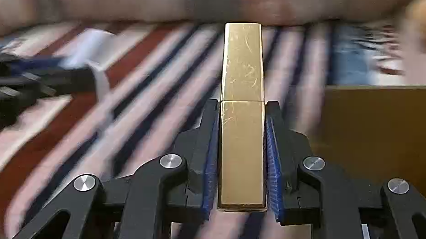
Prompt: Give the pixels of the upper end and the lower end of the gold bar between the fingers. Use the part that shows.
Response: x=243, y=23 and x=241, y=212

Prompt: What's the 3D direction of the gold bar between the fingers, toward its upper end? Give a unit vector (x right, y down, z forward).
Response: x=0.07, y=-0.91, z=0.41

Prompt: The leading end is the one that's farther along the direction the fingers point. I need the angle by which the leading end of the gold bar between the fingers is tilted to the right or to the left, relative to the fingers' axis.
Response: 2° to the right

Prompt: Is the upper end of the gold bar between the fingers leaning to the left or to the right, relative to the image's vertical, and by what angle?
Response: 1° to the right

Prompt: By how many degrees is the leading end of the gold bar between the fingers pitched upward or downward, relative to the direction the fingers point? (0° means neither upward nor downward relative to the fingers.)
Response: 34° upward

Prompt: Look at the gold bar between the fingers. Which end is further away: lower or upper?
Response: The upper end

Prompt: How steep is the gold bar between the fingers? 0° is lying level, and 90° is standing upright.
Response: 21°

